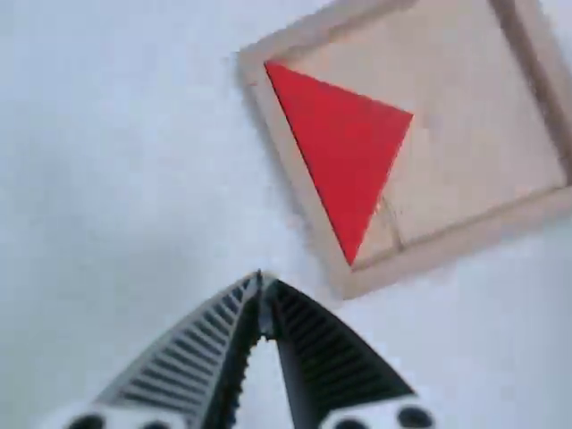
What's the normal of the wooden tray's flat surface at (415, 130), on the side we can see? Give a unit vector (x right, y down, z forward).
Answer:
x=-0.11, y=0.08, z=-0.99
